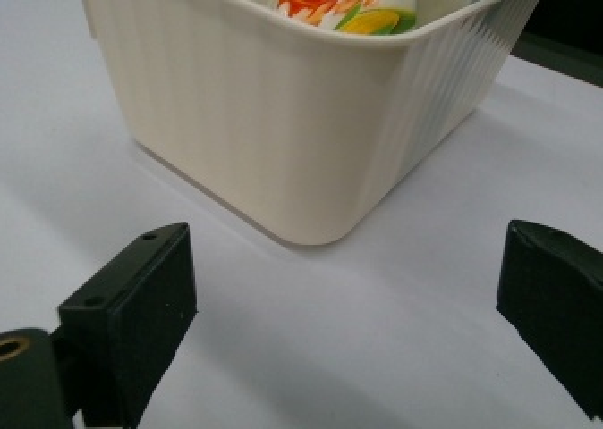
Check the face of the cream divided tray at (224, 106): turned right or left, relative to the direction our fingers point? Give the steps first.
Normal (right, down, forward): (-0.62, 0.57, -0.55)
Fingers: (0.03, -0.31, 0.95)
Result: Left.
